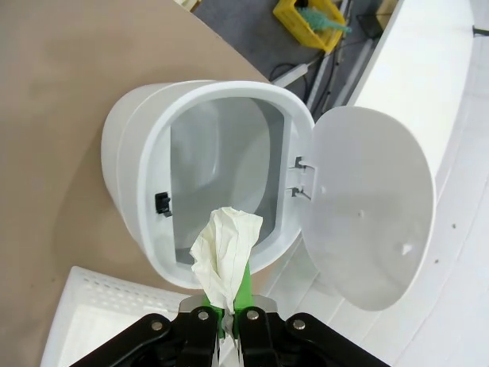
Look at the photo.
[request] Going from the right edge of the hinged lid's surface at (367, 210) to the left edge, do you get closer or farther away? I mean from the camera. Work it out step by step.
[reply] Normal (right, down, forward): [-0.94, 0.00, -0.34]
Result: Farther away.
